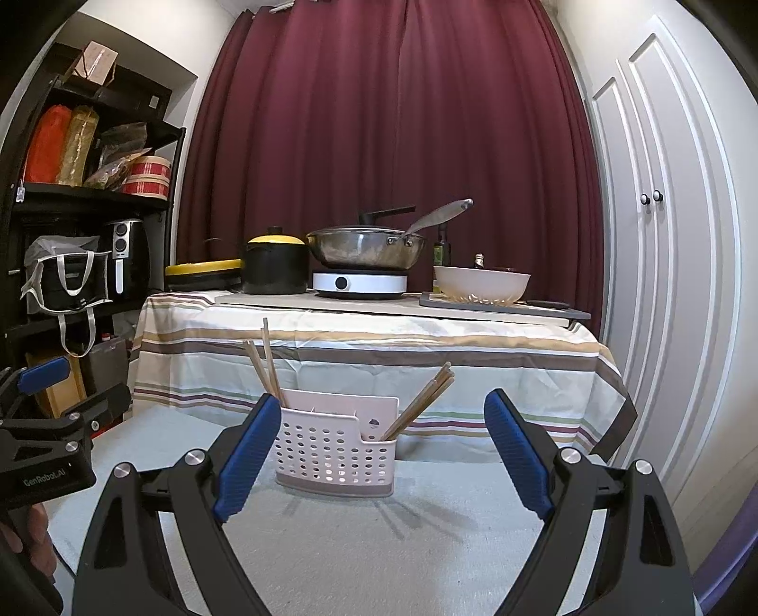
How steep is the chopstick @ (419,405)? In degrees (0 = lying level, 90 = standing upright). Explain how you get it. Ends: upper (454,367); lower (382,441)
Axis, lower to upper (right, down, forward): (0.47, -0.75, -0.46)
Up: (0.03, -0.99, -0.14)
Result: 56 degrees.
